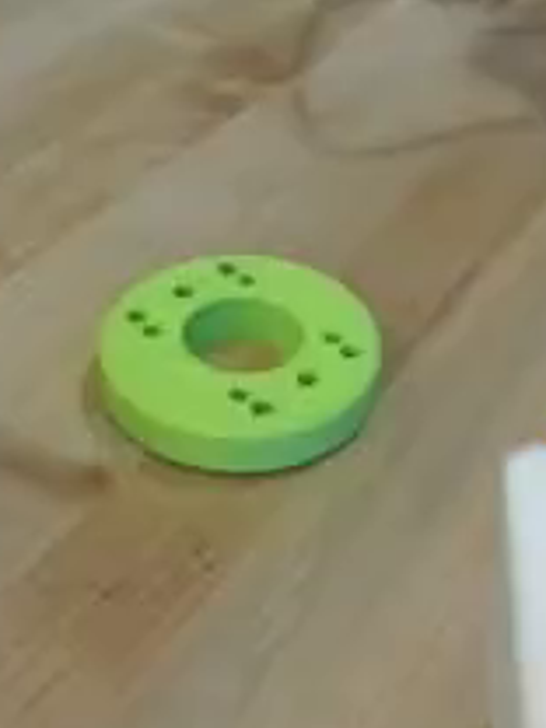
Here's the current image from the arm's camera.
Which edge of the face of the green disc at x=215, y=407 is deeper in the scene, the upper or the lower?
Upper
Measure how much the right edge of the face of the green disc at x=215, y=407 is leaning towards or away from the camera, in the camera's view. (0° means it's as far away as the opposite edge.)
0 deg
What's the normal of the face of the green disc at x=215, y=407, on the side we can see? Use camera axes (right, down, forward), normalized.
[0.03, -0.74, -0.67]
